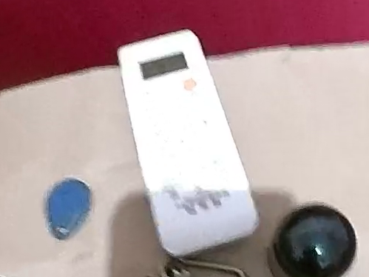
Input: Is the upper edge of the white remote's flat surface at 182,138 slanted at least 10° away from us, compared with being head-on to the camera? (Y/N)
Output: Y
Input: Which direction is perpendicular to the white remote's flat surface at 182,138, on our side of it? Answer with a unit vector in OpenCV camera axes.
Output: (-0.14, -0.54, -0.83)
